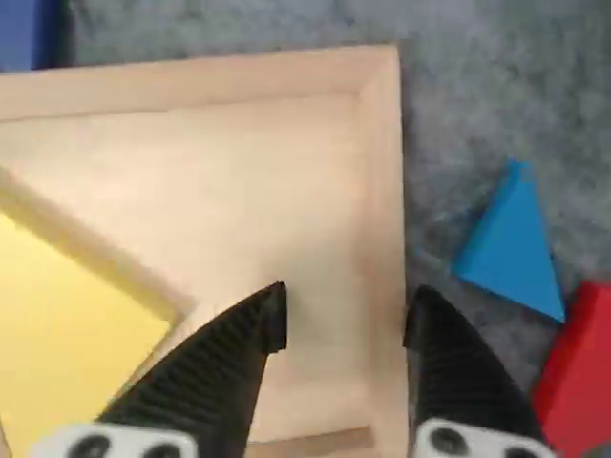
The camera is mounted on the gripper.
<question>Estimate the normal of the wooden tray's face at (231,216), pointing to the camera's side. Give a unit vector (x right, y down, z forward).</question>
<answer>[0.03, 0.25, -0.97]</answer>
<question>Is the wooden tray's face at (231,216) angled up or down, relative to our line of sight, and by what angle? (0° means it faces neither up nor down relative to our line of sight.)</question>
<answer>down by 13 degrees</answer>
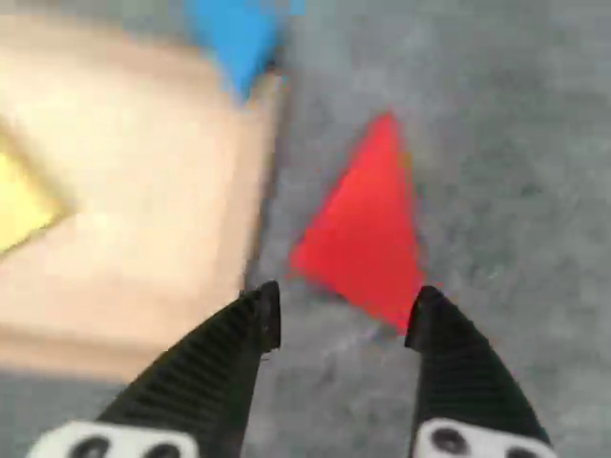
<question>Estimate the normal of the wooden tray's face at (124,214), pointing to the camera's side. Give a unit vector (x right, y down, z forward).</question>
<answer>[0.21, 0.23, -0.95]</answer>
